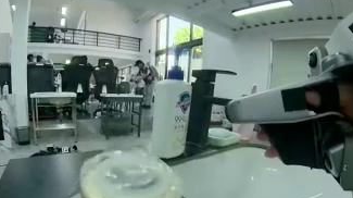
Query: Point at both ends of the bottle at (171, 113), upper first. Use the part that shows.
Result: (174, 66) and (167, 158)
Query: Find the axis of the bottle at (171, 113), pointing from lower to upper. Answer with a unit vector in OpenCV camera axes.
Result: [0.06, -1.00, -0.04]
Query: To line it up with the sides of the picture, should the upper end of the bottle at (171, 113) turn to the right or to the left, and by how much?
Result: turn it left by 4°
